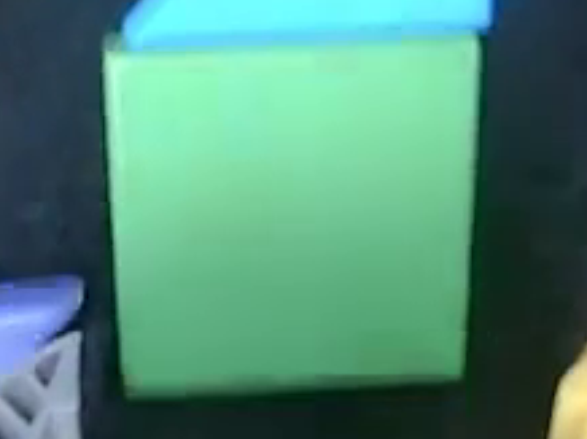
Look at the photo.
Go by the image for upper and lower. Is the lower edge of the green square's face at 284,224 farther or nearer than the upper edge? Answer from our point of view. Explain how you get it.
Normal (right, down, forward): x=0.17, y=0.34, z=-0.92
Result: farther
